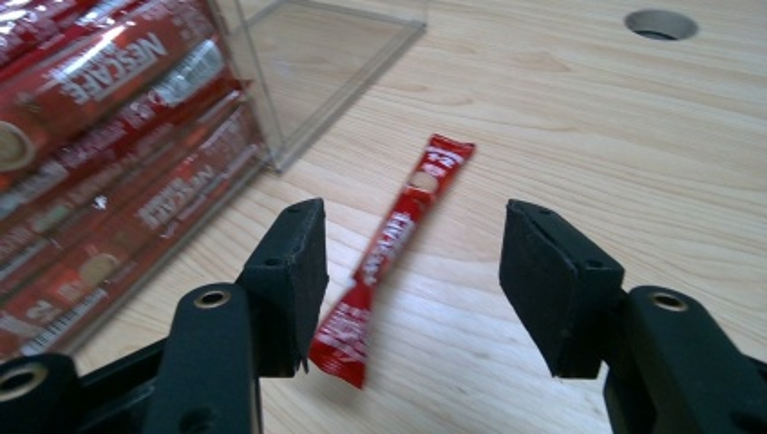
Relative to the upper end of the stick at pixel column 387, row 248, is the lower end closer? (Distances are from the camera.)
Yes.
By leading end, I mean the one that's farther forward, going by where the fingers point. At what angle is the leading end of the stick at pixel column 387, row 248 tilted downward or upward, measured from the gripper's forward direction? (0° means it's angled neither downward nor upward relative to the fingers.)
30° upward.
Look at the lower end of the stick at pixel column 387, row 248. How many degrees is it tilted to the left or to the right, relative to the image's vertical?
31° to the left.
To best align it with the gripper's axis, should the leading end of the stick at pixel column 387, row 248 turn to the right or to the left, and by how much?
Turn it 29° to the left.
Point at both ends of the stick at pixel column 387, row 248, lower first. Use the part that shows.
column 317, row 367 and column 455, row 134
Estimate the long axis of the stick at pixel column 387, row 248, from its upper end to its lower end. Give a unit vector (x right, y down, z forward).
(-0.43, 0.66, -0.61)
